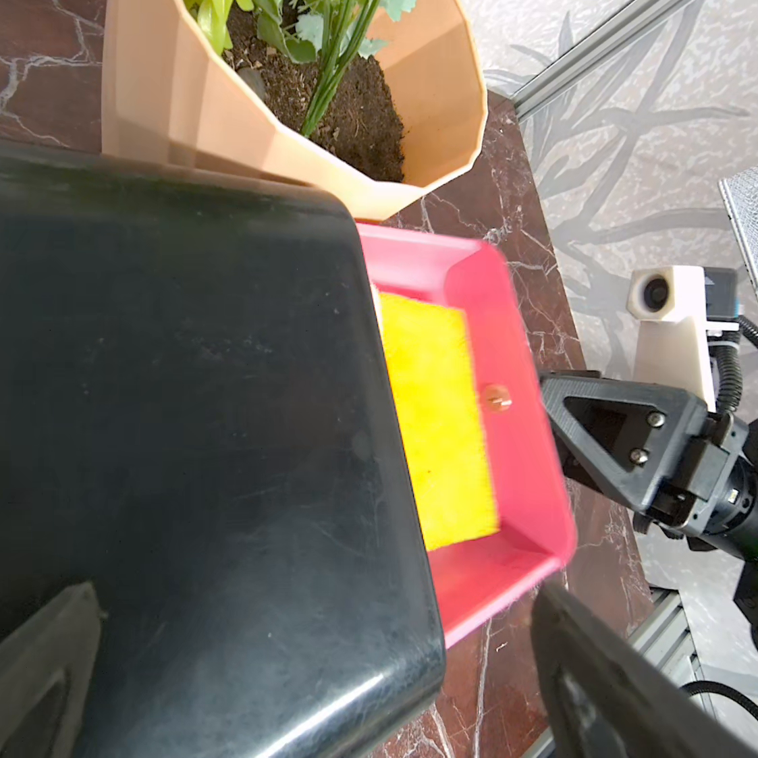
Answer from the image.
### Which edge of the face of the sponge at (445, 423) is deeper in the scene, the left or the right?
the right edge

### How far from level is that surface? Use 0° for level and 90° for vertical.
4 degrees

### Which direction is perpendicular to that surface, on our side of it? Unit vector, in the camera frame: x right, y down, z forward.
(0.65, -0.15, -0.74)

